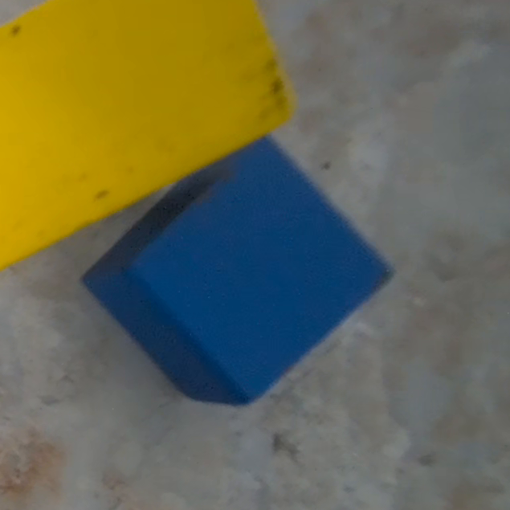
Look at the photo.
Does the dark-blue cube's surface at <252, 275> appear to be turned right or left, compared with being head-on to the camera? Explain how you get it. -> Normal (right, down, forward): x=0.60, y=-0.11, z=-0.79
Result: Right.
